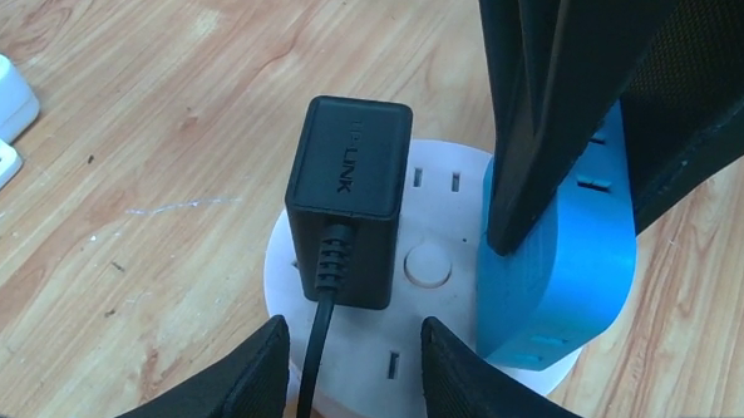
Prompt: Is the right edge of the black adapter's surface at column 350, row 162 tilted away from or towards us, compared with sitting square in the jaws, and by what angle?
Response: 1° away.

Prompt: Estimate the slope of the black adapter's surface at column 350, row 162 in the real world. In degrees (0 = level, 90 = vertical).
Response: 3°.

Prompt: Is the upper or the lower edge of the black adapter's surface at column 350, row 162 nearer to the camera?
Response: Lower.

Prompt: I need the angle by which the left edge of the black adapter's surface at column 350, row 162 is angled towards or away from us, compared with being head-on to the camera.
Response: 0°.

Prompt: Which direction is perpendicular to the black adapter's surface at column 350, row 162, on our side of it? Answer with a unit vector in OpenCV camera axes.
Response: (0.04, -0.52, -0.86)

